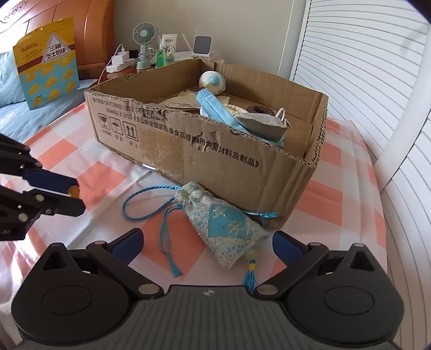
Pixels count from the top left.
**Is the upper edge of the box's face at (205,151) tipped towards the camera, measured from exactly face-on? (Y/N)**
Y

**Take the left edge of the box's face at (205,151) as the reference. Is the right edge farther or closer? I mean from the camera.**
Closer.

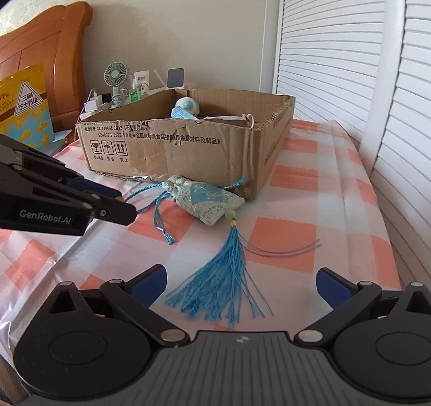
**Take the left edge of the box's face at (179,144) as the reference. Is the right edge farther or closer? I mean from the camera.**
Closer.

